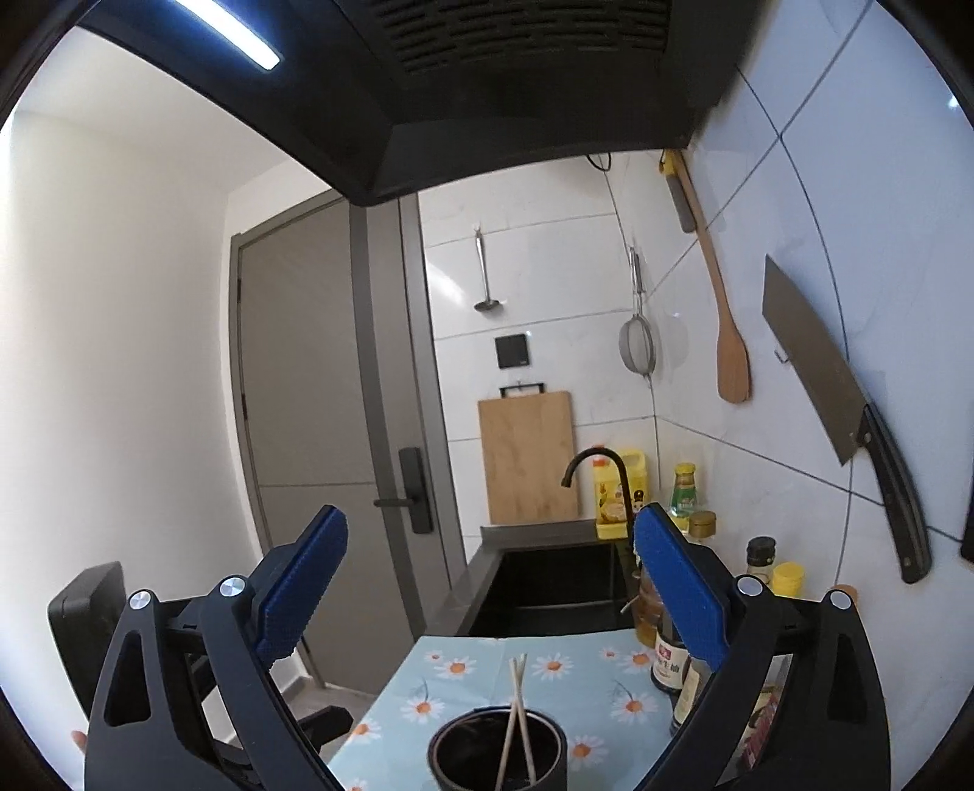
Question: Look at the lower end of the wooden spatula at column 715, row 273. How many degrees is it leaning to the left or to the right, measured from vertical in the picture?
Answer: right by 14 degrees

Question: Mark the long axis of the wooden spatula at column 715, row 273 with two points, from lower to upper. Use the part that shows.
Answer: column 738, row 403 and column 672, row 148

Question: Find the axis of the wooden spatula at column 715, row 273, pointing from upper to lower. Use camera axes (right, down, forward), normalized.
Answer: x=0.14, y=0.99, z=-0.02

